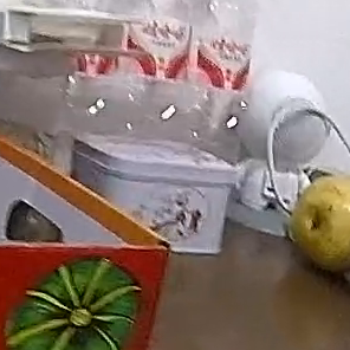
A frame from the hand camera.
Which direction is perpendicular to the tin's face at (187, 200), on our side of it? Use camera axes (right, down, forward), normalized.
[0.56, 0.19, -0.81]
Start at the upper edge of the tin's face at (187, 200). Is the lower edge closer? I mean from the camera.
No
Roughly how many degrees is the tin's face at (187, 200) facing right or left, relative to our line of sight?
Right by 36 degrees
